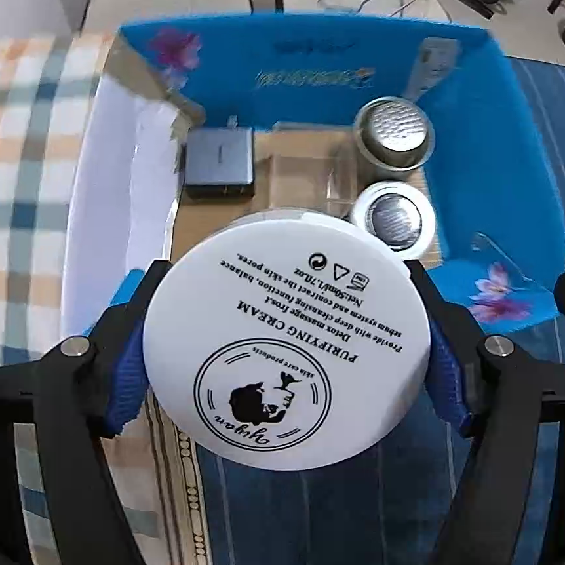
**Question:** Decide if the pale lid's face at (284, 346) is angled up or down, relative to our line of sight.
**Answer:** down

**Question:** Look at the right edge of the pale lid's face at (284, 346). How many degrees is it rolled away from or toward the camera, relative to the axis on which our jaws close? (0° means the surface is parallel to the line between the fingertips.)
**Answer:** 1° toward

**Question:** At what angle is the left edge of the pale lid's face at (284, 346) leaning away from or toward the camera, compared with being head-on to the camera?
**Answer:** 0°

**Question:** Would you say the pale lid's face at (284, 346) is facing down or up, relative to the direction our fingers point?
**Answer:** up

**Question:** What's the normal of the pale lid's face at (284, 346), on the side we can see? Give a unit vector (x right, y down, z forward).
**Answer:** x=-0.01, y=0.18, z=-0.98

